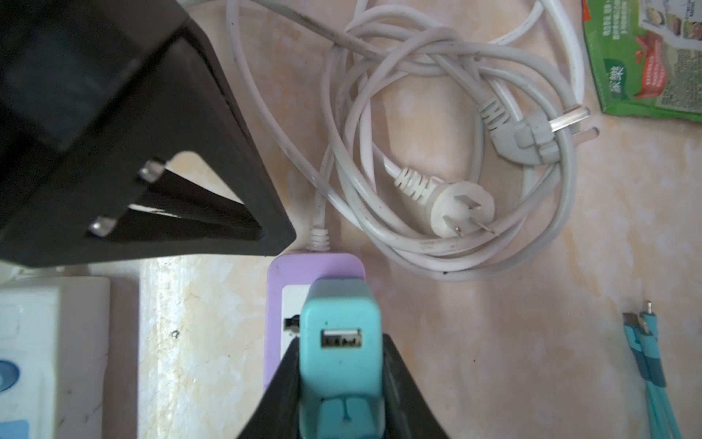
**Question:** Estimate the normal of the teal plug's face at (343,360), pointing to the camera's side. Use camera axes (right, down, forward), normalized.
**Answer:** [0.06, -0.12, -0.99]

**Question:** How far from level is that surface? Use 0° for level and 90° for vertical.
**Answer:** 5°

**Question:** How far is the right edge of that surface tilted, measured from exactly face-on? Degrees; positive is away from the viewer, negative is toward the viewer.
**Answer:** 2

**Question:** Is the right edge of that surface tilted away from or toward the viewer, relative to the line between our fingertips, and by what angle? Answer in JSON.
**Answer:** {"direction": "away", "degrees": 1}

